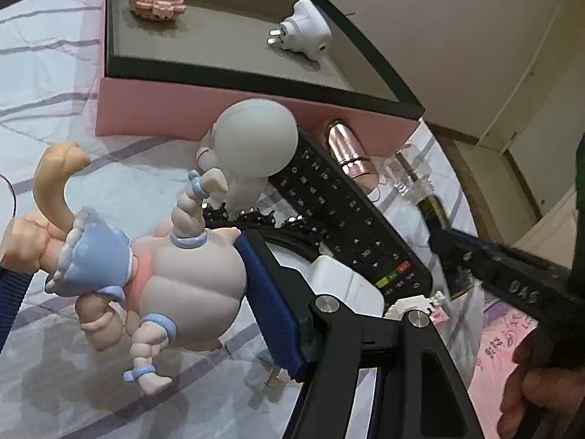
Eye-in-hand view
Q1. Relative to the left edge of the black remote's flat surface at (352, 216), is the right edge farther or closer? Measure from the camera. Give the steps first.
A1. Normal (right, down, forward): [-0.43, 0.35, -0.83]
Result: Closer.

